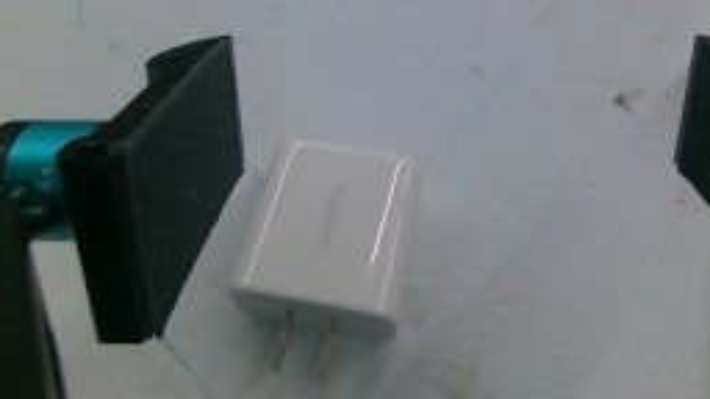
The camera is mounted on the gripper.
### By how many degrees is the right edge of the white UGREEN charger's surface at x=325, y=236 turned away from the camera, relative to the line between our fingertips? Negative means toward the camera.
4

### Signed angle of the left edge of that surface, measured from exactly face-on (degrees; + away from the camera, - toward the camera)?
3

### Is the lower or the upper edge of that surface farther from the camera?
Upper

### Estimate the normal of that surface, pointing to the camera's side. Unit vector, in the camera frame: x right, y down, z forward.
[0.00, -0.43, -0.90]

